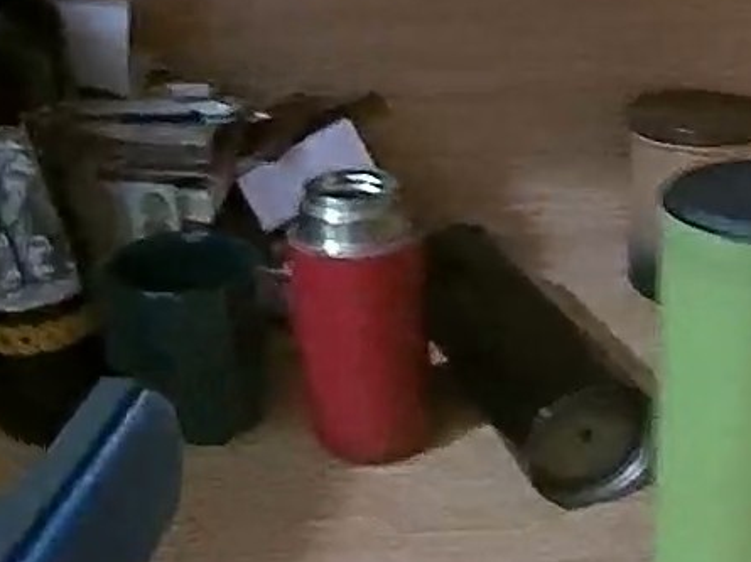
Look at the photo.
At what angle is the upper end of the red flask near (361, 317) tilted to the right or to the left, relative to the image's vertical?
to the left by 4°
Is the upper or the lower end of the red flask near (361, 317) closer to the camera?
the upper end
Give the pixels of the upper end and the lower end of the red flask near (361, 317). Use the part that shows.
(354, 170) and (373, 463)
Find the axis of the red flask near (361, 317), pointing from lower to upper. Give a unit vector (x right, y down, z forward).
[-0.04, -0.93, -0.36]
